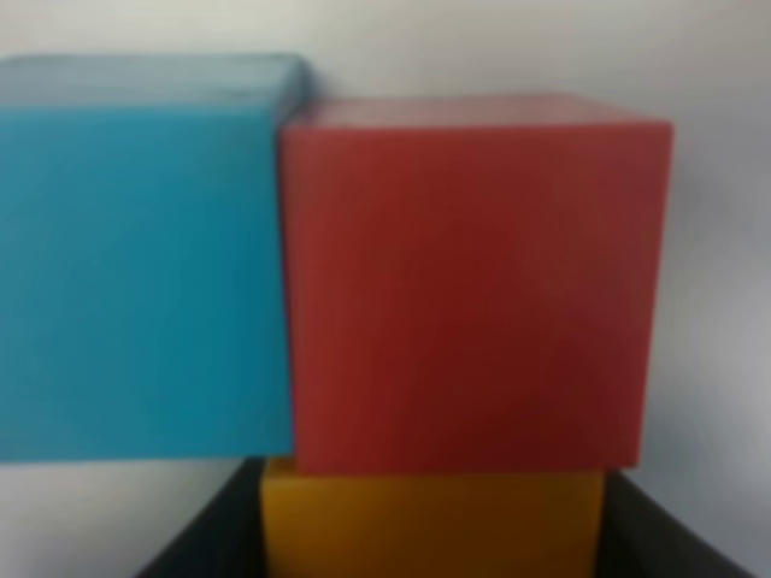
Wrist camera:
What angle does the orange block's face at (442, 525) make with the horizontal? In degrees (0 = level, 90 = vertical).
5°
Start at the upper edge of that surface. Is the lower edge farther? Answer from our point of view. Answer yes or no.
Yes
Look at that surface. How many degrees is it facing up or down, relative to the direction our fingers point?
Down by 1°
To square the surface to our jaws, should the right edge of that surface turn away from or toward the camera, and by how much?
Turn it toward the camera by 2°
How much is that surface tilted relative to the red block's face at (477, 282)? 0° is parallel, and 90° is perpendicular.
2°
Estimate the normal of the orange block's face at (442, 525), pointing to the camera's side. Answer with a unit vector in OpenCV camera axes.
[0.05, 0.39, -0.92]
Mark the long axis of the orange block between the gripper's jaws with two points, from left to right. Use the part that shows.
(260, 527) and (607, 523)
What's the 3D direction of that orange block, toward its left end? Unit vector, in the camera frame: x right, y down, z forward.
[-1.00, 0.00, -0.05]
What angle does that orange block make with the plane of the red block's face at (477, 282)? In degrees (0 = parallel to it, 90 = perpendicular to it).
0°
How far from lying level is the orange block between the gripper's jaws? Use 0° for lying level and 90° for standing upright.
2°
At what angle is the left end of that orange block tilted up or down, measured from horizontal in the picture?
Down by 1°
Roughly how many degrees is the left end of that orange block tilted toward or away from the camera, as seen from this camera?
Toward the camera by 6°
